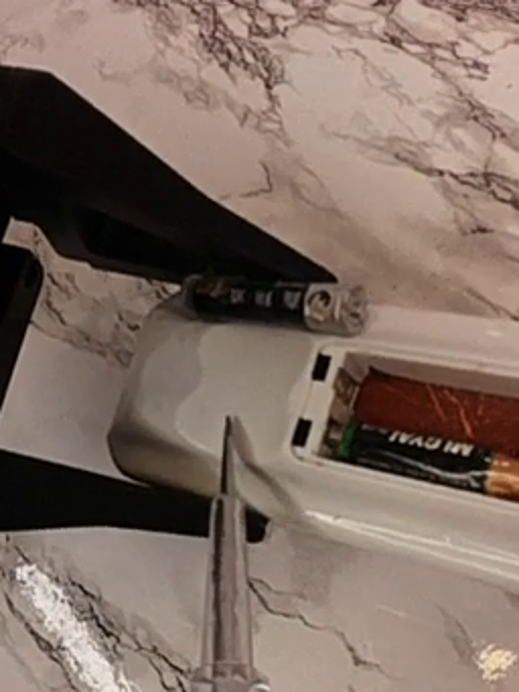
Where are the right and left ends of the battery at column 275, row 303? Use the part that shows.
column 366, row 315 and column 184, row 293

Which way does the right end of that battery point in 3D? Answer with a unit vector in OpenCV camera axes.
(0.82, 0.13, -0.56)

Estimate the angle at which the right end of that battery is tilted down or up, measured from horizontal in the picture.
down by 7°

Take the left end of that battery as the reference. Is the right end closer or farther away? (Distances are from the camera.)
closer

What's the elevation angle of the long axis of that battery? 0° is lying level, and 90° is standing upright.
12°

